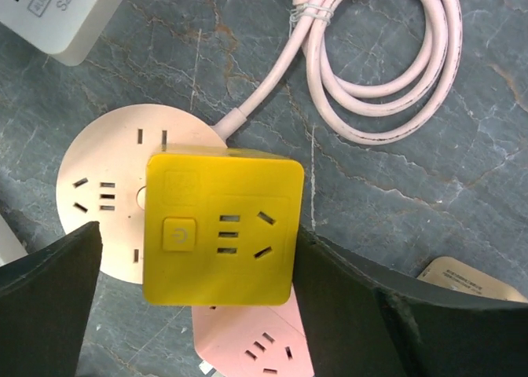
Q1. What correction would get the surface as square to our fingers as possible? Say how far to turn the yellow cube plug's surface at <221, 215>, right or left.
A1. turn it 7° left

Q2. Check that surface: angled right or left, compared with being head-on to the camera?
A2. right

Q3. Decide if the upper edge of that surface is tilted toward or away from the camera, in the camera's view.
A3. toward the camera

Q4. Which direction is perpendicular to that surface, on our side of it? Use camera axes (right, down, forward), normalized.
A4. (0.27, 0.16, -0.95)

